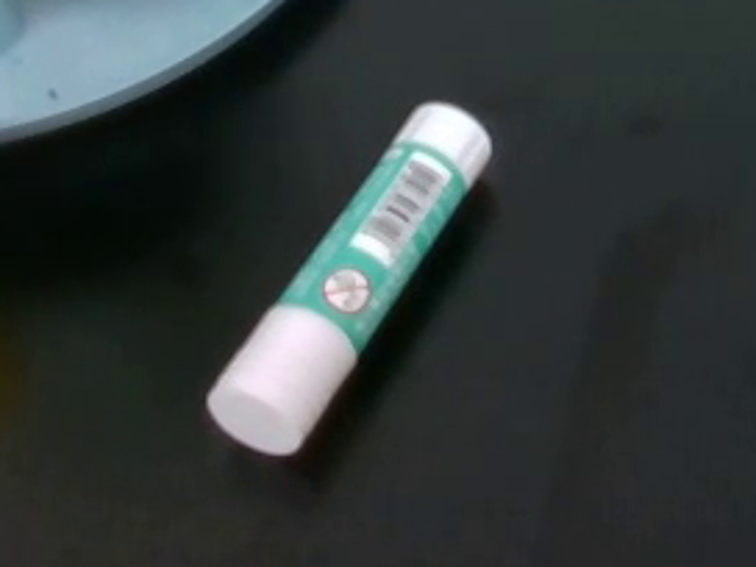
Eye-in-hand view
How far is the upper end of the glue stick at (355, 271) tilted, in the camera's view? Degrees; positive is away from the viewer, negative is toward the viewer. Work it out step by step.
Ends: upper (458, 108); lower (244, 445)
Axis, lower to upper (right, down, forward): x=0.42, y=-0.72, z=0.55
Result: 34
